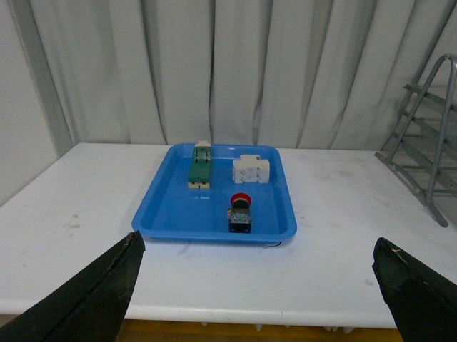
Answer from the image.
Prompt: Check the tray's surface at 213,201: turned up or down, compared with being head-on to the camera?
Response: up

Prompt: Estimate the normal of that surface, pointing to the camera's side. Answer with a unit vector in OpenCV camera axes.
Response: [0.02, -0.86, -0.51]

